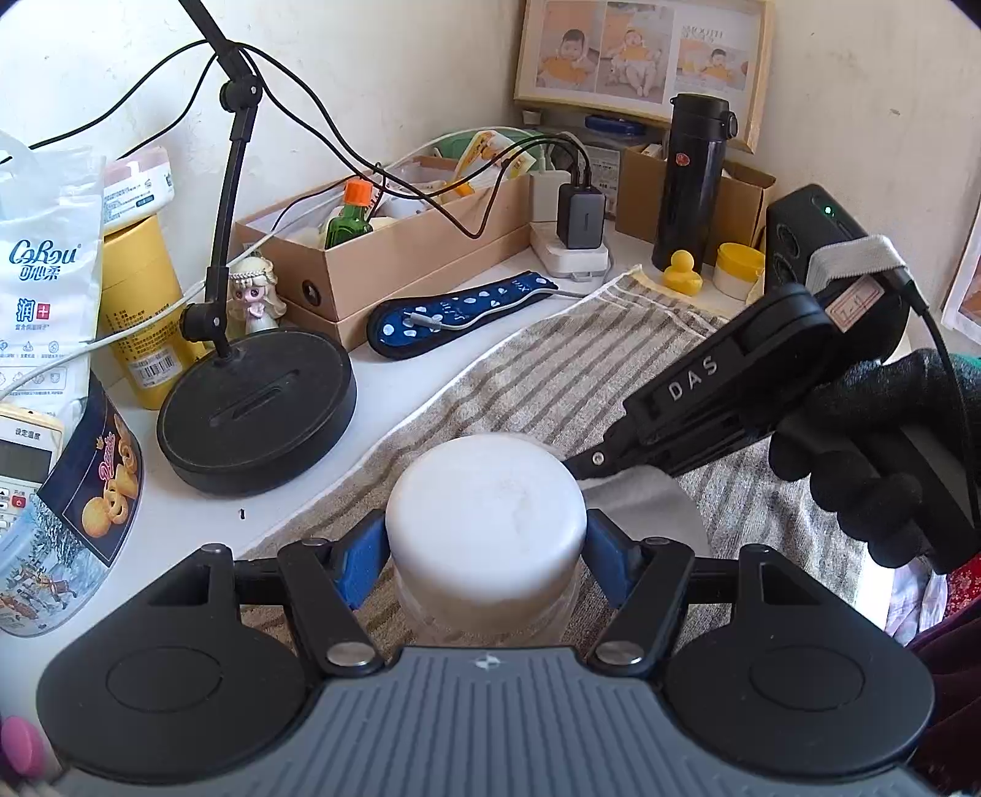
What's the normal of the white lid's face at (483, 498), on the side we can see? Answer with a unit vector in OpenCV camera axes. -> [-0.01, -0.76, -0.65]
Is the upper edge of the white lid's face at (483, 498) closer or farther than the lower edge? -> Farther
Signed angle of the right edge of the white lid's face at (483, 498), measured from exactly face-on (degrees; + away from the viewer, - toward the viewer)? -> -1
